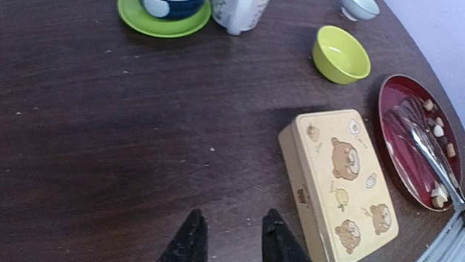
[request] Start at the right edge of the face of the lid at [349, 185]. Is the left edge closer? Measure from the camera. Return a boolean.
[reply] True
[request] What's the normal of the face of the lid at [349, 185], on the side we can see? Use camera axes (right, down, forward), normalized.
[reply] [0.28, -0.39, -0.88]
